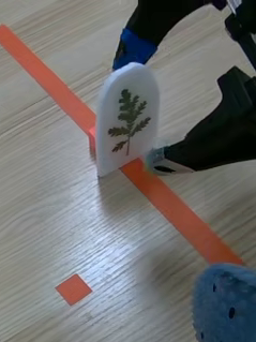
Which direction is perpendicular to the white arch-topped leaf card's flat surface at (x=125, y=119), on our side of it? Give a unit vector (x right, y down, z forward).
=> x=0.46, y=0.69, z=-0.56
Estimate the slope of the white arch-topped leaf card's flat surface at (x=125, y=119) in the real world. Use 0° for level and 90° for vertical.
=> 90°
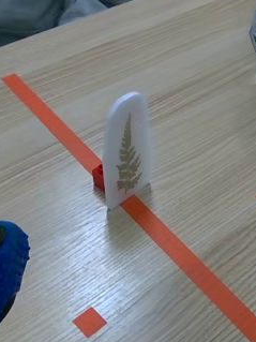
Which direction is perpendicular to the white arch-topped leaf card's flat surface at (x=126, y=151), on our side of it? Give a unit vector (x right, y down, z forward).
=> x=0.70, y=0.47, z=-0.54
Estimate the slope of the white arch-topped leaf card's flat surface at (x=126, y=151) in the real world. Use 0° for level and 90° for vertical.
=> 85°
